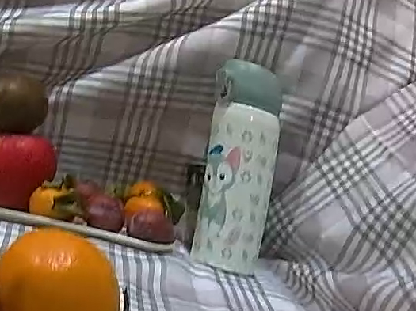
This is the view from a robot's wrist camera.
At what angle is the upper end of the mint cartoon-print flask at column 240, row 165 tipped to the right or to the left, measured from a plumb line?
3° to the left

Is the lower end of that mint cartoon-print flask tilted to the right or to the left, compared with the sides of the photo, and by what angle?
10° to the left

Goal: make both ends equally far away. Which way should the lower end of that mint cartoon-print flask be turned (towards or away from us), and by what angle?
turn it 4° away from us

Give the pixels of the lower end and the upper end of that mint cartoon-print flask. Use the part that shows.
column 219, row 268 and column 254, row 63

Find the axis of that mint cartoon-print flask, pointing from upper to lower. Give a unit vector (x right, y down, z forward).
(-0.22, 0.97, -0.07)

